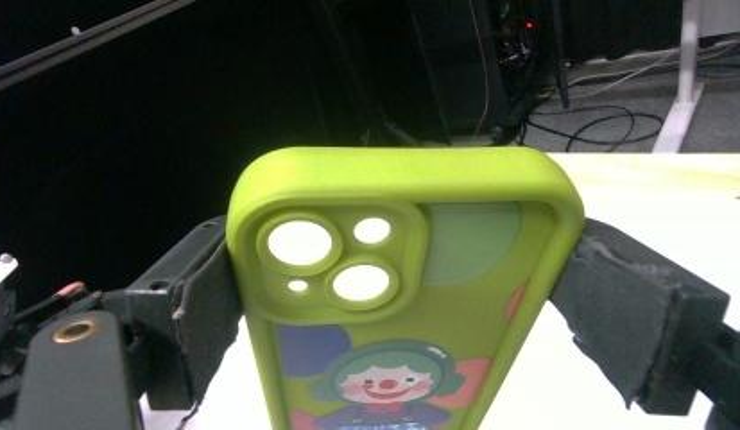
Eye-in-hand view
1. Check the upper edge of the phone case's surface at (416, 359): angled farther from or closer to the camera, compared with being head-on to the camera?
closer
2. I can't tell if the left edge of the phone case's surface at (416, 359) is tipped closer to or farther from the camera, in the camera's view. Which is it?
closer
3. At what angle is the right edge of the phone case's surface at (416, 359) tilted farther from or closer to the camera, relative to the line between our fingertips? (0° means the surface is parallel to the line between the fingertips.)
farther by 4 degrees
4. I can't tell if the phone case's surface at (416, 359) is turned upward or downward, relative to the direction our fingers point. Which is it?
down
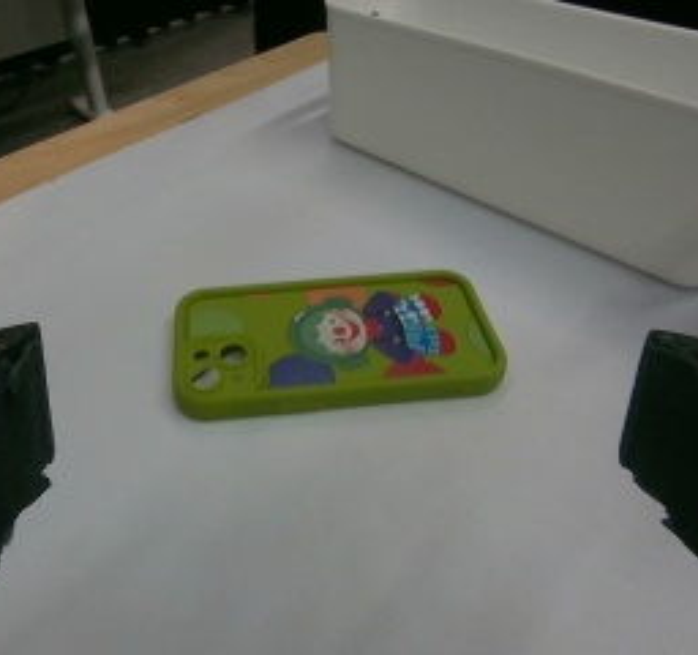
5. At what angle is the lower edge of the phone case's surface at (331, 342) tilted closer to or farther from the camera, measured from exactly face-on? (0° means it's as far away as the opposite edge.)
closer by 44 degrees
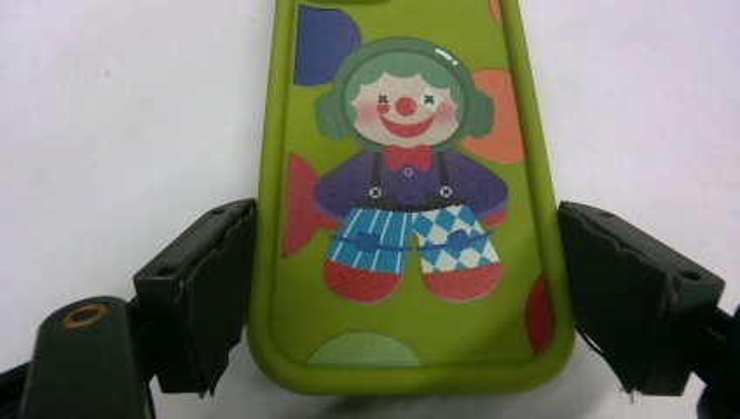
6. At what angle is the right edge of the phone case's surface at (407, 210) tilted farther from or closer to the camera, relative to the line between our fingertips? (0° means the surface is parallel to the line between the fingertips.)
farther by 1 degree
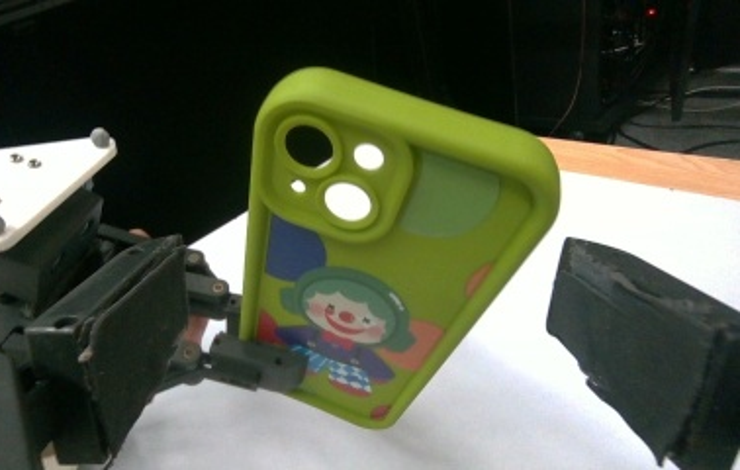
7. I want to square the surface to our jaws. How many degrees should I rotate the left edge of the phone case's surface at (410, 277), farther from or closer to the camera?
turn it closer to the camera by 18 degrees
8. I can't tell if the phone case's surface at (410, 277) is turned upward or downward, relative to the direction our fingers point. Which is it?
down
